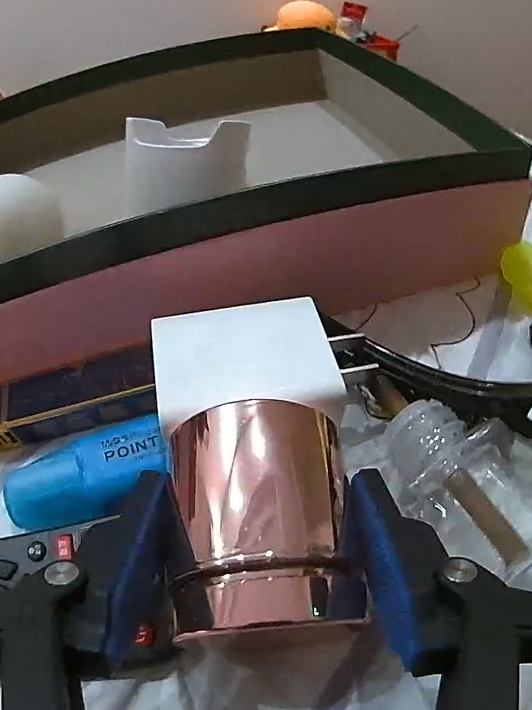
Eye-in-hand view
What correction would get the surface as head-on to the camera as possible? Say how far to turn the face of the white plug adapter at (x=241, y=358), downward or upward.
turn it downward by 41 degrees
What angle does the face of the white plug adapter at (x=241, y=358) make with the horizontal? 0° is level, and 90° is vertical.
6 degrees
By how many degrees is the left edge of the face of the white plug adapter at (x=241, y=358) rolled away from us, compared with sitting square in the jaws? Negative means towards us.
1
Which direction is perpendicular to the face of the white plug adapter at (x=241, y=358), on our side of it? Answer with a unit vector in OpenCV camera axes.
(0.02, -0.66, -0.75)
